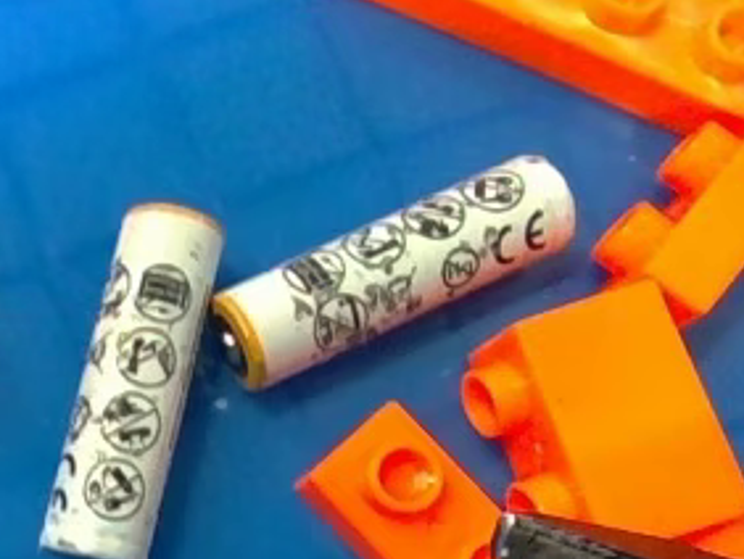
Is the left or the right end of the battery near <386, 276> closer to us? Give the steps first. Ends: right <570, 190>; left <223, 352>
Axis, left to right (right, down, forward): [0.80, -0.37, 0.48]
Result: the left end
